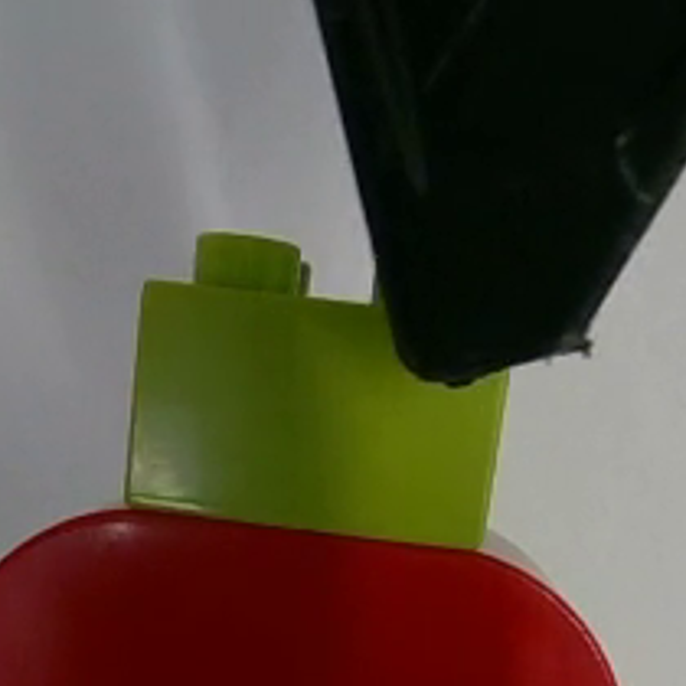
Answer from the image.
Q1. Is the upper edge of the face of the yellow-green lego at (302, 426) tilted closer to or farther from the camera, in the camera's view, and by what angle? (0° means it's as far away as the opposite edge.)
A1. farther by 1 deg

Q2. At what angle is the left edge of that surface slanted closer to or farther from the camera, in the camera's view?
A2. farther by 4 deg

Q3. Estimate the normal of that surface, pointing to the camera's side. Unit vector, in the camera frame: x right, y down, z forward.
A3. x=-0.04, y=-0.07, z=-1.00

